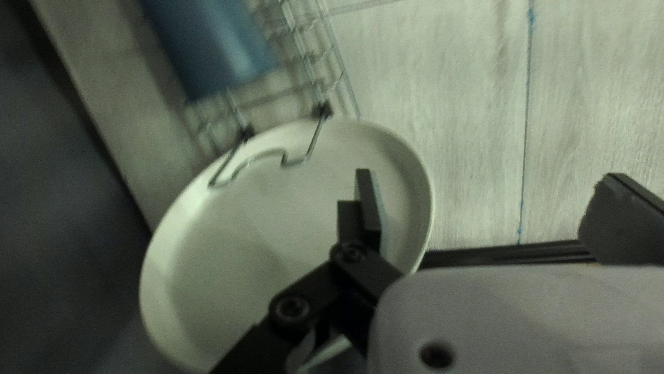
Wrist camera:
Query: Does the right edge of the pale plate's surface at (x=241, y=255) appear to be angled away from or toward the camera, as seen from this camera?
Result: Toward.
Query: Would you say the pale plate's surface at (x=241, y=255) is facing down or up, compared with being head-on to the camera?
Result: Up.
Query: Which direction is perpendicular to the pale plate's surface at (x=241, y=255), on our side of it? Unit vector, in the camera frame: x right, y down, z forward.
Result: (-0.24, -0.67, -0.70)
